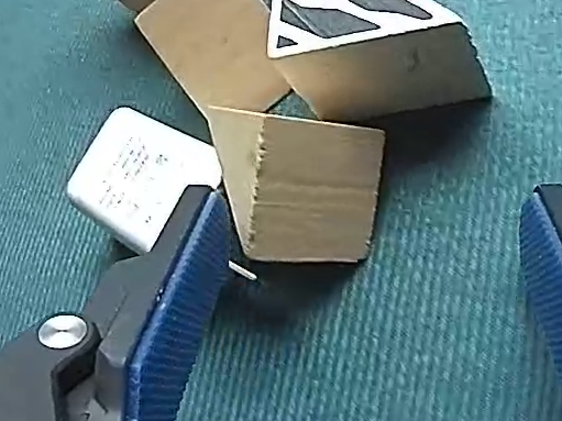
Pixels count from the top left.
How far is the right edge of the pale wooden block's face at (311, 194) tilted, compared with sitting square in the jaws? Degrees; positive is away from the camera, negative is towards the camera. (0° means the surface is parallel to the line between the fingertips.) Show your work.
Normal (right, down, forward): [0.54, 0.19, -0.82]
Line between the fingertips: [0.99, 0.02, -0.14]
Result: 41
